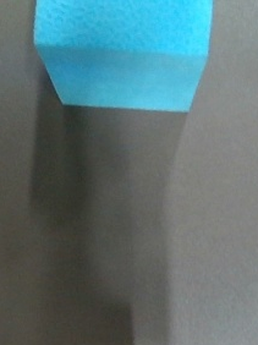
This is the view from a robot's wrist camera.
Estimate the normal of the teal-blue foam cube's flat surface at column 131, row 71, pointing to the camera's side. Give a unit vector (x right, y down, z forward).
[-0.06, 0.97, -0.25]
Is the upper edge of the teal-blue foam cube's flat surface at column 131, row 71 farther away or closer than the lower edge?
Closer.
